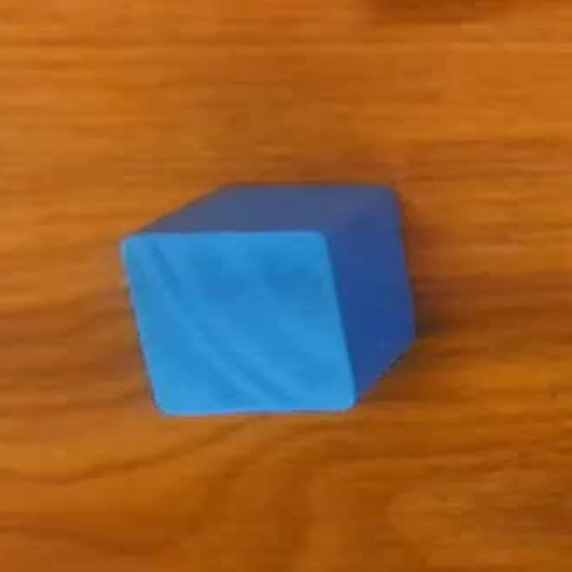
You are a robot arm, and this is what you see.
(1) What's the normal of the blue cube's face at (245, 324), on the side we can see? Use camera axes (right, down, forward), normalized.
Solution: [-0.36, 0.31, -0.88]
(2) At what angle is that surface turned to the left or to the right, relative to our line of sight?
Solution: left by 24°
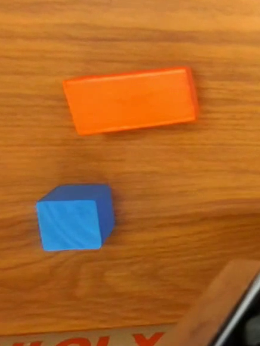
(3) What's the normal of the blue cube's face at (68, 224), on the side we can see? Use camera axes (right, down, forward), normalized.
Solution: [-0.18, 0.31, -0.93]
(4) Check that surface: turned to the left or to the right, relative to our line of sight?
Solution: left
